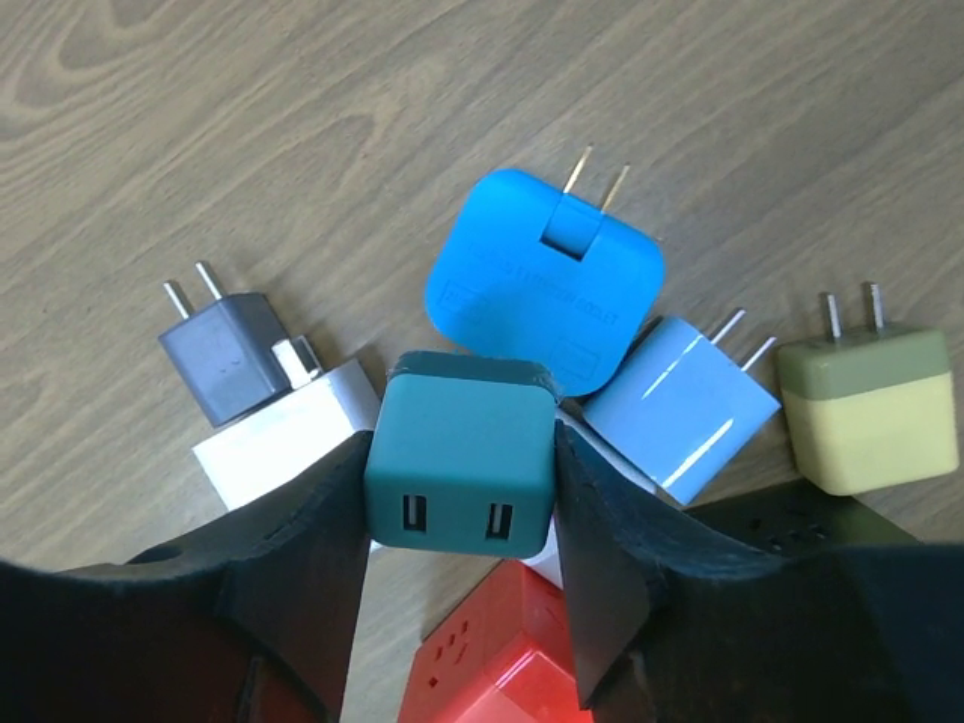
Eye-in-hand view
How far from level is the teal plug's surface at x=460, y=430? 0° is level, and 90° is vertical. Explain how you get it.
Normal (right, down, forward): x=0.07, y=-0.69, z=-0.72
Up: x=-0.04, y=0.11, z=-0.99
Result: 50 degrees

